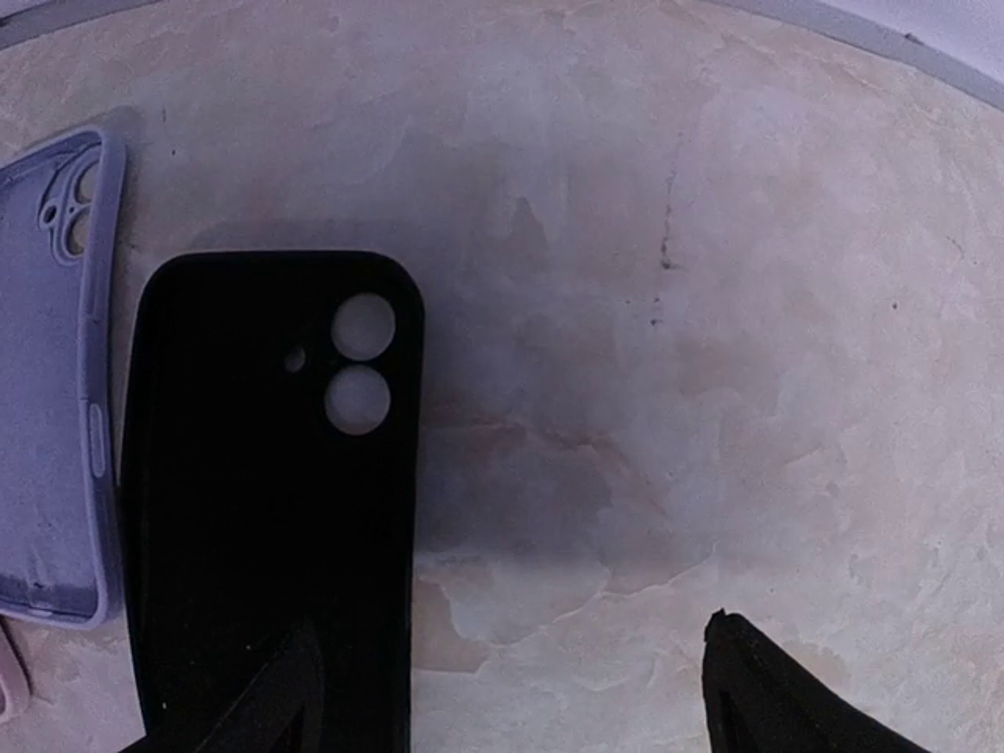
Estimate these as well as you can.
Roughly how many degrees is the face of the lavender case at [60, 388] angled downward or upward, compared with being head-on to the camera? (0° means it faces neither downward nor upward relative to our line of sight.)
7° up
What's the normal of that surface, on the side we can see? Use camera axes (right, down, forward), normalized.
[-0.02, -0.10, -0.99]
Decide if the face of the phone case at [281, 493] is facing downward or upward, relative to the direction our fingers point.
Up
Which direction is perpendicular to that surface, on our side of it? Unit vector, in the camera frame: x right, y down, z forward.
[0.01, -0.10, -1.00]
